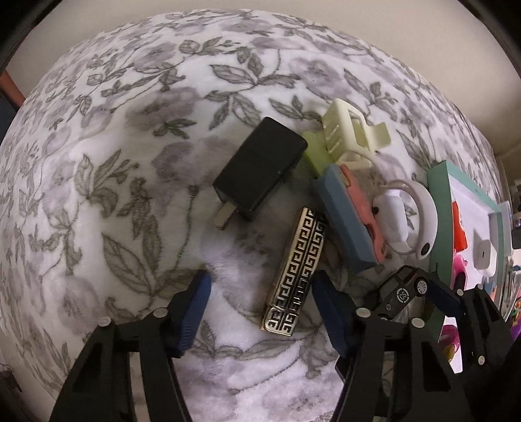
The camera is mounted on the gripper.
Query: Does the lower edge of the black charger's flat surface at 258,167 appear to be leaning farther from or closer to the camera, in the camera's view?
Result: closer
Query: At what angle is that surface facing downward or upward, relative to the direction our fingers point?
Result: 20 degrees up
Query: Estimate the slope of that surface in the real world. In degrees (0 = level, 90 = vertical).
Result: 7 degrees
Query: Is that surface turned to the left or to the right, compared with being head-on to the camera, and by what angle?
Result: 2 degrees right
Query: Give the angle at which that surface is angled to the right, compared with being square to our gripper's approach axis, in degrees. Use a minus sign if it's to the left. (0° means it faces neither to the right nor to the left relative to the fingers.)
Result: 2
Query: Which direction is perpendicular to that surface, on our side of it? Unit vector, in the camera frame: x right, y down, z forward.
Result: x=0.04, y=-0.13, z=-0.99
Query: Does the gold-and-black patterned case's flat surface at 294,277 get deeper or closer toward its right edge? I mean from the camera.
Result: deeper
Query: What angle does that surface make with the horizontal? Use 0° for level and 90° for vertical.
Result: 3 degrees
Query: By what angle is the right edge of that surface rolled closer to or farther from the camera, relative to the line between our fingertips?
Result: 7 degrees farther
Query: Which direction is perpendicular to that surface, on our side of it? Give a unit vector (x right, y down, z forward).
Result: x=0.14, y=-0.23, z=-0.96
